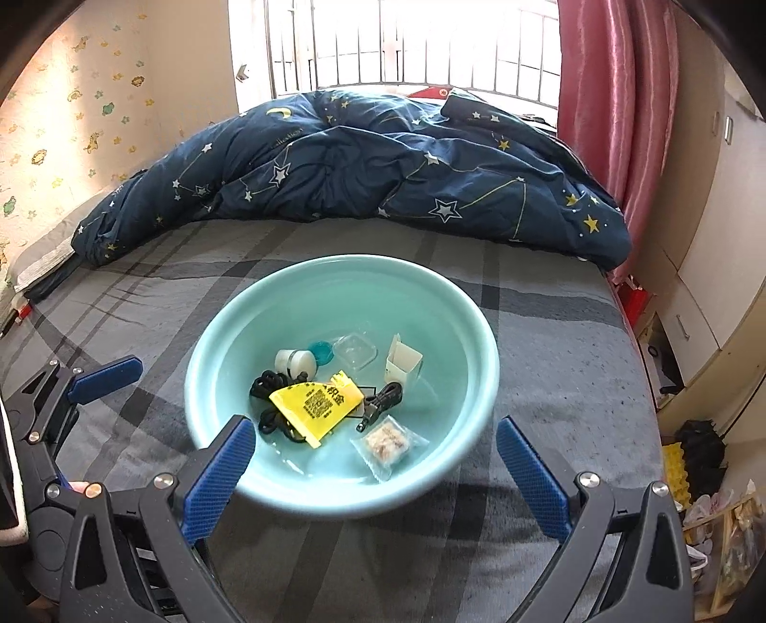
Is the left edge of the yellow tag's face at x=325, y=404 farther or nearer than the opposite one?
nearer
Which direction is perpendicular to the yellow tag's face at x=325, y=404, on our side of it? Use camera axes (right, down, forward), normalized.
(0.45, -0.19, -0.87)
